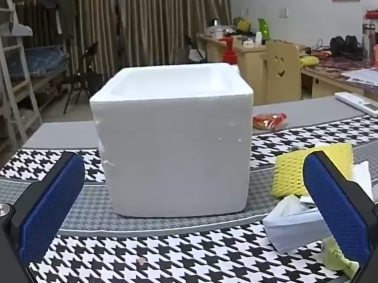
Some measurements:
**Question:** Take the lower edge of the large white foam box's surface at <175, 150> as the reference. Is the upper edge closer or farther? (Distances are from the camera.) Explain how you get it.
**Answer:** Normal (right, down, forward): x=0.02, y=0.45, z=-0.89
Result: closer

